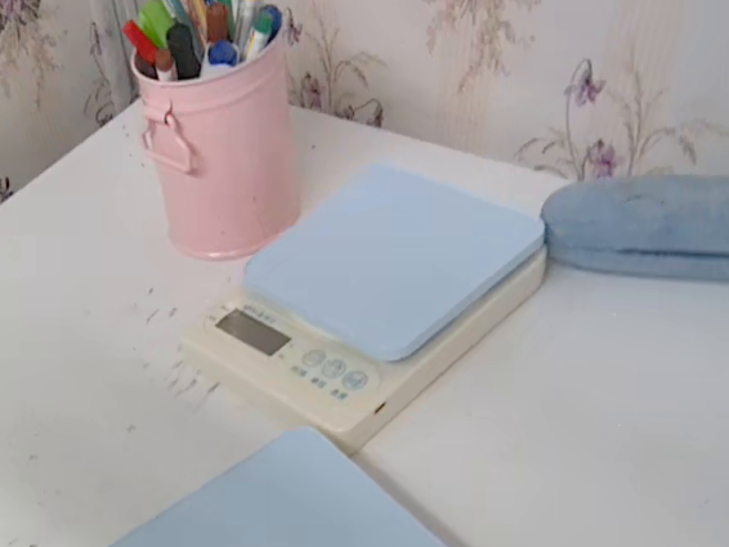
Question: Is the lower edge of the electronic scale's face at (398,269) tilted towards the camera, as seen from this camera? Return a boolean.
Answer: true

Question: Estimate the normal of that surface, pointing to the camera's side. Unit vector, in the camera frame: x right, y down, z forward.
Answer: [-0.07, -0.80, -0.60]

